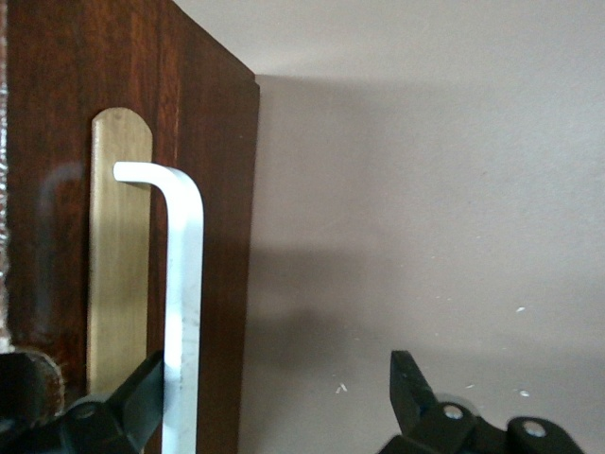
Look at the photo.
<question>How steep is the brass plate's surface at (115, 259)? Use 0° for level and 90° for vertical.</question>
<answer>86 degrees</answer>
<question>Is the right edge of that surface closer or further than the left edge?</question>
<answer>Further</answer>
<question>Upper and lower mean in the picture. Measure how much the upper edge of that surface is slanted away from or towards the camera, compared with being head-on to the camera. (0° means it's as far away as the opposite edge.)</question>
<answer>5 degrees towards the camera</answer>
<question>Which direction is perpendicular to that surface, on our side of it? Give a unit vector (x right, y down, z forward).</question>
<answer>(0.92, 0.02, -0.38)</answer>
